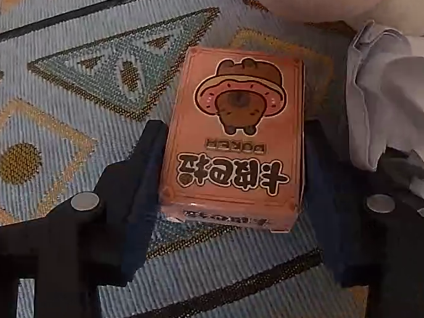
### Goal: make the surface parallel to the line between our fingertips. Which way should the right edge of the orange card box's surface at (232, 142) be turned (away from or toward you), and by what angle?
0°

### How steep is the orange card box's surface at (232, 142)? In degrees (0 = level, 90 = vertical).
1°

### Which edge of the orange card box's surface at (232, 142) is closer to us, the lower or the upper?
the lower edge

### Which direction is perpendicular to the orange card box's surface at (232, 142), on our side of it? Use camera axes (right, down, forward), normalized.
(-0.04, -0.32, -0.95)

